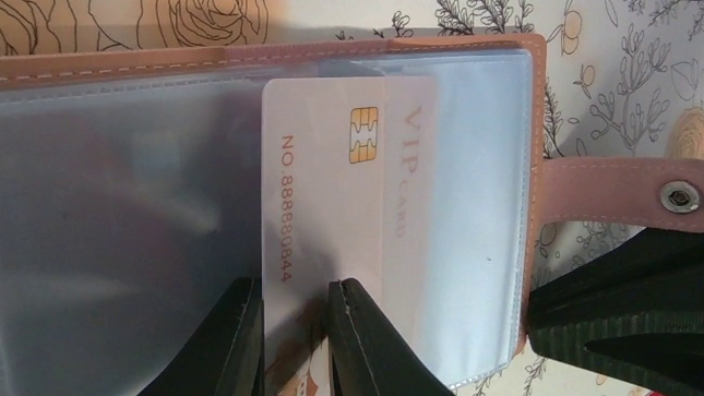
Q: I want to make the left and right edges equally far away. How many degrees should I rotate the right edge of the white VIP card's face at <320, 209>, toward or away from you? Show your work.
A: Normal (right, down, forward): [0.58, 0.27, -0.77]
Result: Turn it toward me by 33 deg.
